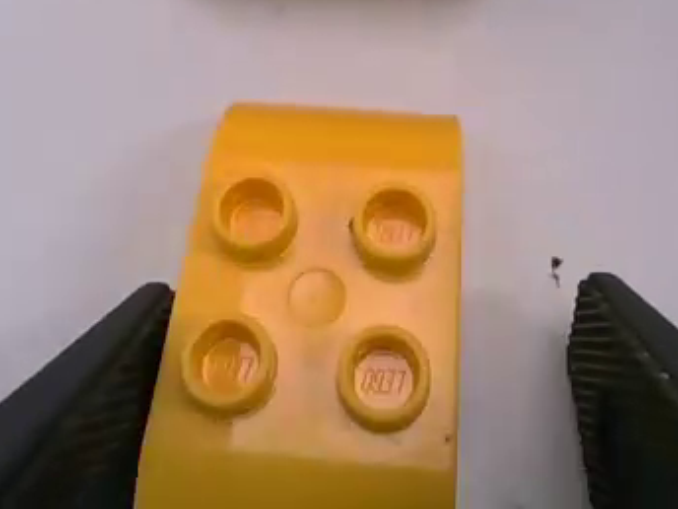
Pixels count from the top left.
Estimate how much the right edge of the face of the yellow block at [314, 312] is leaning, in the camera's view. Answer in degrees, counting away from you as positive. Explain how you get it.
Normal (right, down, forward): x=-0.02, y=-0.29, z=-0.96
Result: -3

